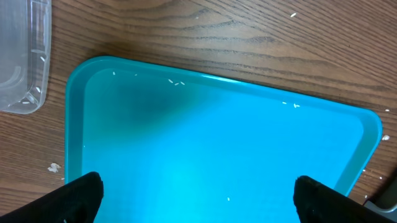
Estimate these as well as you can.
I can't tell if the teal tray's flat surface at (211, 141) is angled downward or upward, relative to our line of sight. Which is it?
downward

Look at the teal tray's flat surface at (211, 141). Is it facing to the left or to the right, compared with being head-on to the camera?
to the right

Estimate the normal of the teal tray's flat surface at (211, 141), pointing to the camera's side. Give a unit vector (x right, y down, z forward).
[0.09, 0.35, -0.93]

